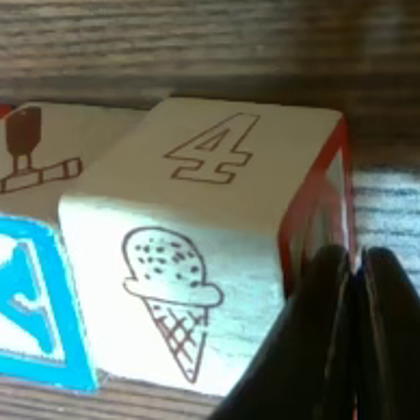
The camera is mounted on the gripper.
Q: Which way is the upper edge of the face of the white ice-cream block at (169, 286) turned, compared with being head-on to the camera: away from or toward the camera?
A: toward the camera
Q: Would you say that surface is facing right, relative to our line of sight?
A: no
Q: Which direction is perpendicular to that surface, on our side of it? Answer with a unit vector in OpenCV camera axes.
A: (-0.42, 0.54, -0.73)
